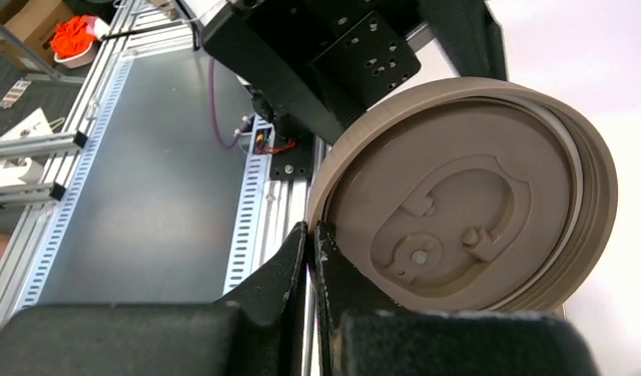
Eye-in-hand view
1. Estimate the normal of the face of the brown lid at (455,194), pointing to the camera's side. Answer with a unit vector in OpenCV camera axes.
[0.14, 0.50, -0.85]
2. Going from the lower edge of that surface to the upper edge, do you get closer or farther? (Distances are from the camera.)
Closer.
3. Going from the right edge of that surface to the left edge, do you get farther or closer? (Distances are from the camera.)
Closer.
